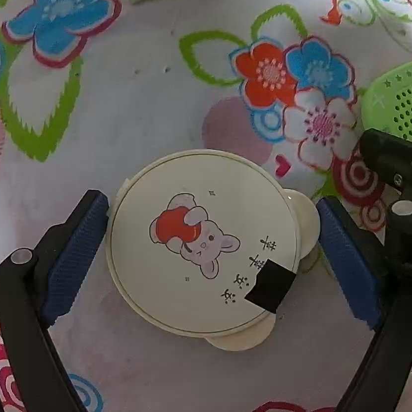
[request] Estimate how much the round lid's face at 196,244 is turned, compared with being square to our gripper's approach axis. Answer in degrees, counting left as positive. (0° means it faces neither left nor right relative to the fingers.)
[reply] 0
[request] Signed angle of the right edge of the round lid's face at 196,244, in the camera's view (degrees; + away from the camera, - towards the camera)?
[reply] -2
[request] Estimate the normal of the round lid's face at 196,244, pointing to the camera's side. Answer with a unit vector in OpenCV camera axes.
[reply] [0.00, -0.12, -0.99]
